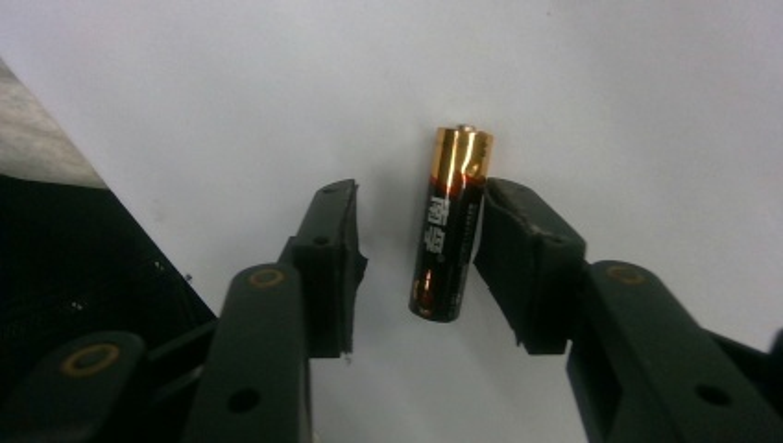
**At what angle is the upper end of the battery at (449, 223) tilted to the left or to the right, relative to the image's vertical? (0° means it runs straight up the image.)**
to the right by 9 degrees

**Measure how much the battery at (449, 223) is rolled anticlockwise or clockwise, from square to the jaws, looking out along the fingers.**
clockwise by 8 degrees

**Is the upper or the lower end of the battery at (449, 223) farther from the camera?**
the lower end

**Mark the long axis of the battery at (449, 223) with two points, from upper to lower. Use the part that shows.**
(465, 125) and (433, 320)

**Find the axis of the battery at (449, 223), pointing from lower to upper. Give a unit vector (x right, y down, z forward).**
(0.14, -0.97, -0.18)

